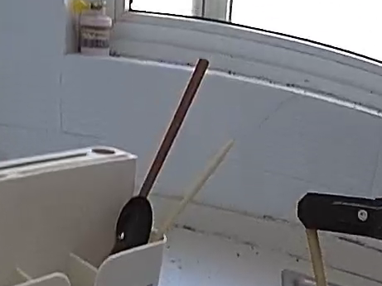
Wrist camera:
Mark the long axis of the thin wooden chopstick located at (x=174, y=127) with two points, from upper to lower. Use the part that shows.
(x=205, y=58) and (x=141, y=195)

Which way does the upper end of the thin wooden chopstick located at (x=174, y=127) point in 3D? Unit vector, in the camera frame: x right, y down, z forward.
(0.43, -0.89, 0.16)

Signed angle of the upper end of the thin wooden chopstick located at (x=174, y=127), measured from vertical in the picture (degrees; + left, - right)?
-25

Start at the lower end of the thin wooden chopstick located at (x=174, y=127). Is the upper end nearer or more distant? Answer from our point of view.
more distant

